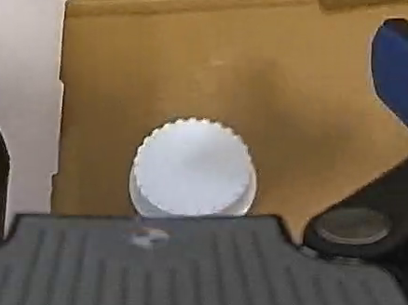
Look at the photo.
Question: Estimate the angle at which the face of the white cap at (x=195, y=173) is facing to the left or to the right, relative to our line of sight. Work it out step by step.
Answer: Normal (right, down, forward): (0.00, -0.49, -0.87)
Result: 0°

